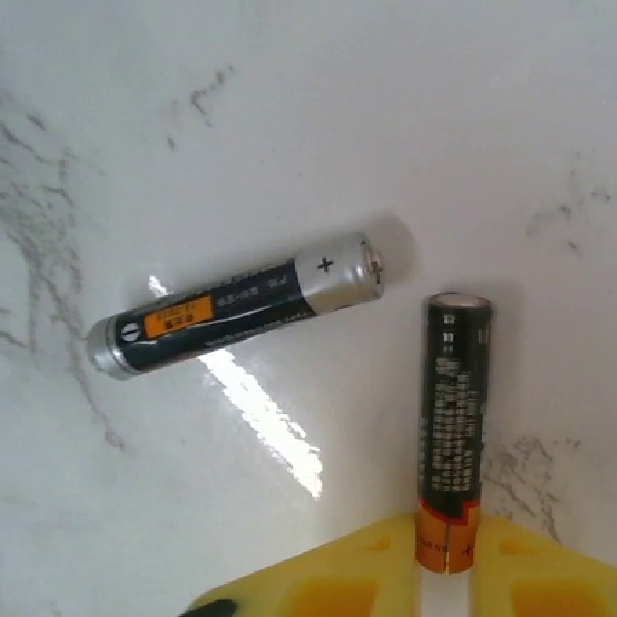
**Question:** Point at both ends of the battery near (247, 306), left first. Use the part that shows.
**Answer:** (91, 360) and (381, 260)

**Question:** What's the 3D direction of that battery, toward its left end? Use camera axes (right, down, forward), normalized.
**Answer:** [-0.91, 0.32, 0.27]

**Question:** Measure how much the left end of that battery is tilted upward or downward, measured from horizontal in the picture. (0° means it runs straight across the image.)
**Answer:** 19 degrees down

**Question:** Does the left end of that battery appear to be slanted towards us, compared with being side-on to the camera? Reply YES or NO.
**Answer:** NO

